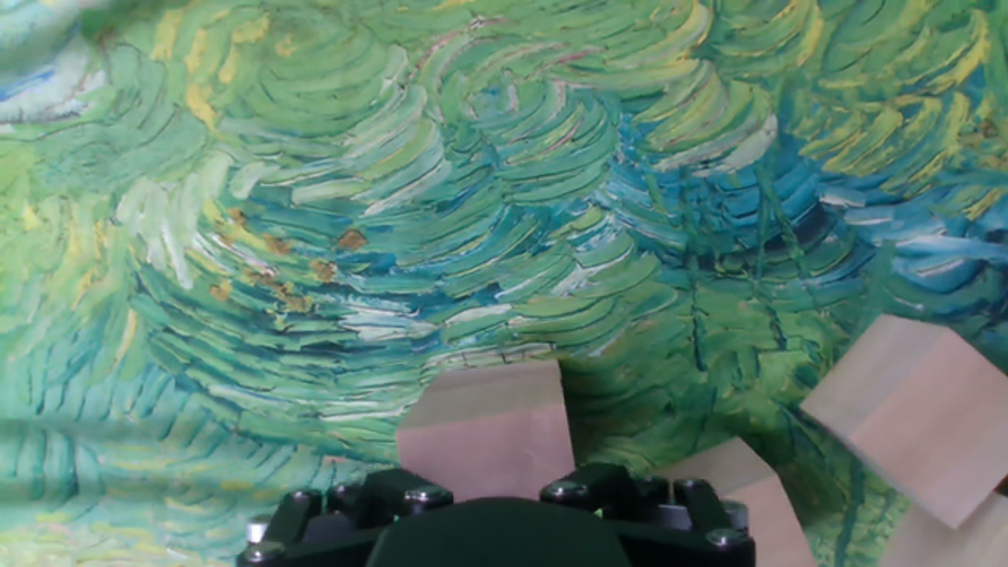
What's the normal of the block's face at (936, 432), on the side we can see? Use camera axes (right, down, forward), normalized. x=-0.05, y=0.07, z=-1.00
